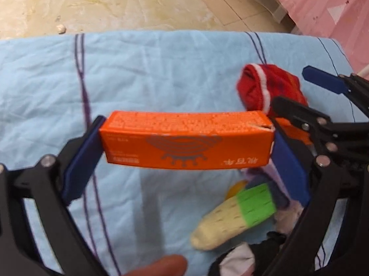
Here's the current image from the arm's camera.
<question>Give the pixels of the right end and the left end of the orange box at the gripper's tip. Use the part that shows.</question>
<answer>x=274, y=136 and x=98, y=137</answer>
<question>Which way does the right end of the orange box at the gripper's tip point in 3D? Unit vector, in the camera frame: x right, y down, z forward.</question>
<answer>(1.00, 0.00, -0.02)</answer>
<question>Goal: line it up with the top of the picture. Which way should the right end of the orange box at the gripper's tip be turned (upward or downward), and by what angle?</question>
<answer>0 deg</answer>
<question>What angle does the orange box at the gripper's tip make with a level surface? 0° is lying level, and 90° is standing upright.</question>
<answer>17 deg</answer>
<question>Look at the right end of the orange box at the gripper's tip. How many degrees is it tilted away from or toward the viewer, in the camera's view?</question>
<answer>toward by 1 deg</answer>
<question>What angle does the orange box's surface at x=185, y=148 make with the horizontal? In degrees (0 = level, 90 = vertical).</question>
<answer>45 deg</answer>
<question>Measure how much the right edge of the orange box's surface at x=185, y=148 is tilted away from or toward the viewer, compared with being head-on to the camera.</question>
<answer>toward by 2 deg</answer>
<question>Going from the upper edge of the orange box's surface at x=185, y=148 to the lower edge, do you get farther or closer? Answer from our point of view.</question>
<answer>farther</answer>
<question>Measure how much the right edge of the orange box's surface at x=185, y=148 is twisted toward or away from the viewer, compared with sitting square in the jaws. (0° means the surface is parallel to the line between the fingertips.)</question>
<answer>toward by 3 deg</answer>
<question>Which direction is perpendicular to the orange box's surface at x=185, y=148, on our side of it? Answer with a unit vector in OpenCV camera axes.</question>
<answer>(-0.04, 0.52, -0.85)</answer>
